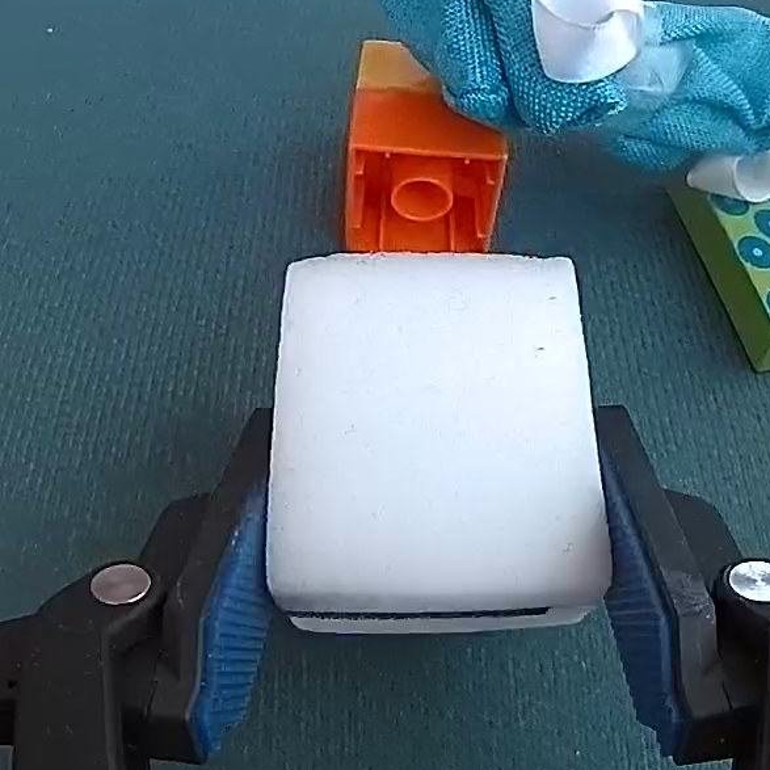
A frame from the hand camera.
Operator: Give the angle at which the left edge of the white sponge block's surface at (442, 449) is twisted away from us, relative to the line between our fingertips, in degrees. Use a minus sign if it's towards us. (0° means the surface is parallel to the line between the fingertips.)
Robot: -4
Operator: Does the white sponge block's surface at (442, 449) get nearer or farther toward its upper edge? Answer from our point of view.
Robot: farther
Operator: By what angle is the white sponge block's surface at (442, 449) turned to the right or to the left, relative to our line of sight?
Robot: 5 degrees right
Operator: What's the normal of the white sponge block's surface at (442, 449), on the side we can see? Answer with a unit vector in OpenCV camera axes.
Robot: [0.02, -0.43, -0.90]
